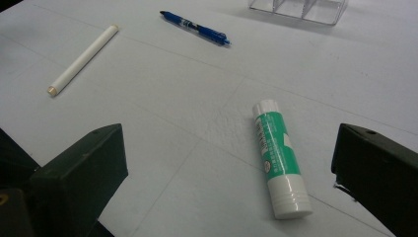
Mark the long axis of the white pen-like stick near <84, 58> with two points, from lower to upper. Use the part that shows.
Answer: <49, 94> and <116, 25>
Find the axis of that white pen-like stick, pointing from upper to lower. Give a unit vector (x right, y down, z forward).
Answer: (-0.39, 0.80, -0.45)
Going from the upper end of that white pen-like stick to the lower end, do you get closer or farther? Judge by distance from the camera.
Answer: closer
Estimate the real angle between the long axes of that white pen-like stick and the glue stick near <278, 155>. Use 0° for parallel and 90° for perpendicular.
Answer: 29°
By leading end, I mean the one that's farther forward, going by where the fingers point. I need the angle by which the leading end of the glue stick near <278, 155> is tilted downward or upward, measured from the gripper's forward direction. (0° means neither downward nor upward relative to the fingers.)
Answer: up by 41°
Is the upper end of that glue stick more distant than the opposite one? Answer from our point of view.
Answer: yes
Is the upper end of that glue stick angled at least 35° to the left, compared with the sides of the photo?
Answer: no
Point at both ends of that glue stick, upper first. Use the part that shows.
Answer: <263, 100> and <296, 217>
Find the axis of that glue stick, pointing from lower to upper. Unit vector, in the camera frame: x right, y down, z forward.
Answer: (-0.10, -0.85, 0.52)
